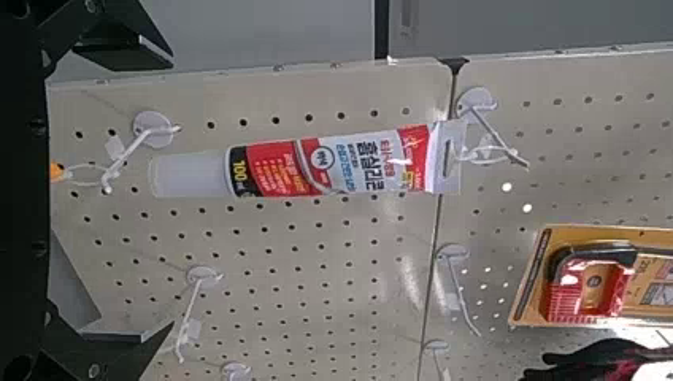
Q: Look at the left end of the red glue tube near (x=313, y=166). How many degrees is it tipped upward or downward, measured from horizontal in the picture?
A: Down by 4°
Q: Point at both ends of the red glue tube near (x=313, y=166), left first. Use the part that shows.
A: (x=149, y=179) and (x=467, y=155)
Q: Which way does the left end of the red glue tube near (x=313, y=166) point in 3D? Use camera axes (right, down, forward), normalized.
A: (-1.00, 0.08, -0.04)
